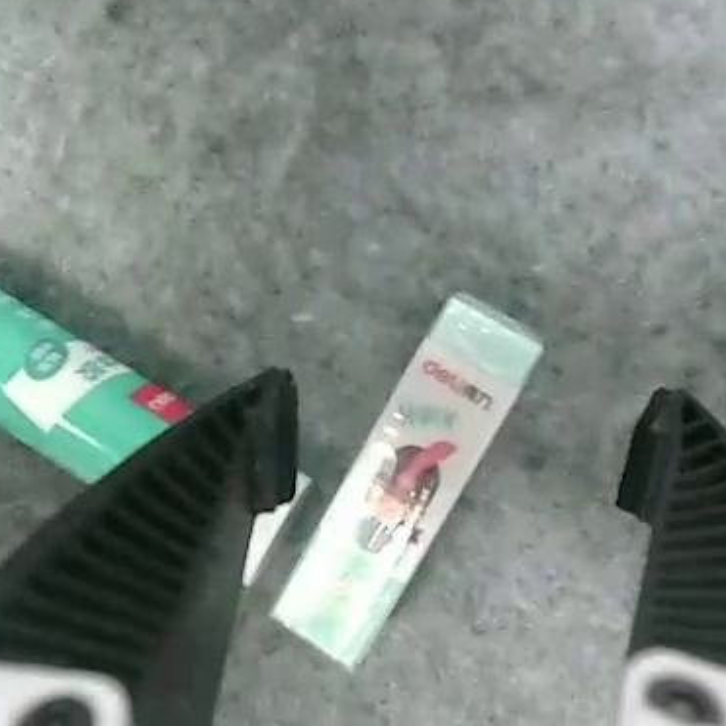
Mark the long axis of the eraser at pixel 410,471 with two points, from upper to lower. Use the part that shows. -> 501,313 and 311,643
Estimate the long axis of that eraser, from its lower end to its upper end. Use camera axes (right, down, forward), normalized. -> (0.47, -0.85, -0.24)
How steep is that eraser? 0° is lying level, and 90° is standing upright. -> 1°
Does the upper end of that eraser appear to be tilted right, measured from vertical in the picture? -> yes
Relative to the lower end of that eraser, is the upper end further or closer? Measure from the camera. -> closer
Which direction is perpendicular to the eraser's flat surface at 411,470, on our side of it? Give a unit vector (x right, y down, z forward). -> (-0.19, 0.16, -0.97)
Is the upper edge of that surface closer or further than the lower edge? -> closer
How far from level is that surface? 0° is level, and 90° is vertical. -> 2°
